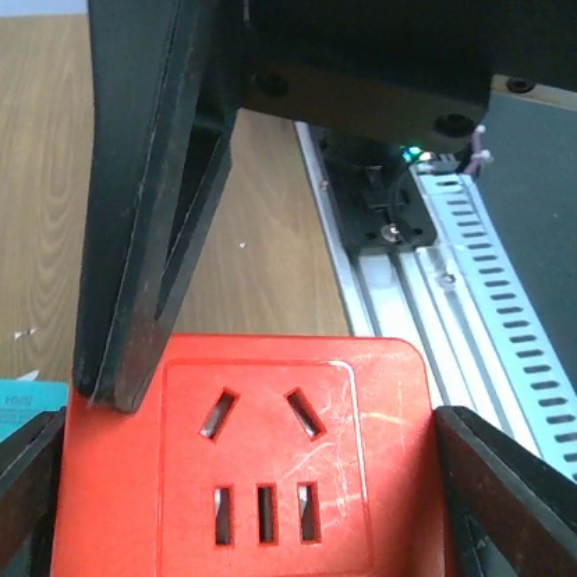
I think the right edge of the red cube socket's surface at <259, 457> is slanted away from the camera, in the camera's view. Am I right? Yep.
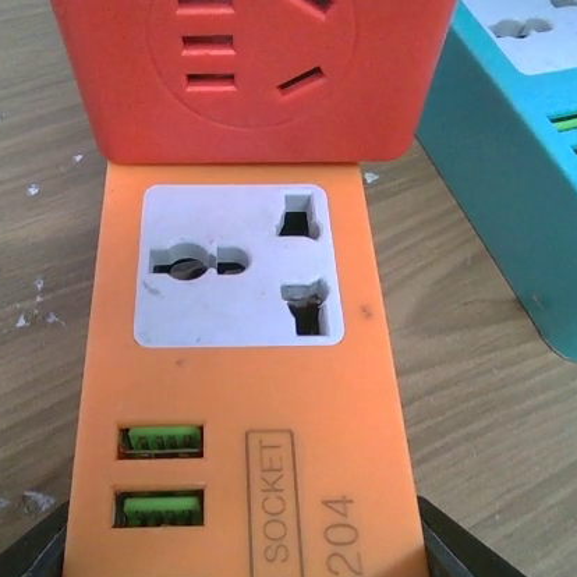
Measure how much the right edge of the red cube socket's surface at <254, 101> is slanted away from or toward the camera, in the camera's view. Away by 2 deg.
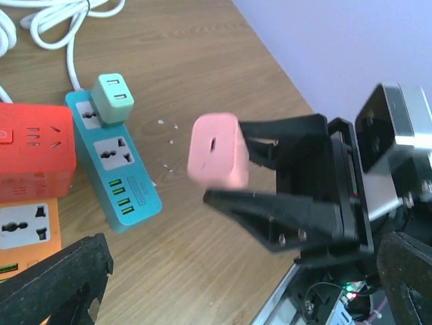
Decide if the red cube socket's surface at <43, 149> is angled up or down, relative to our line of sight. Up.
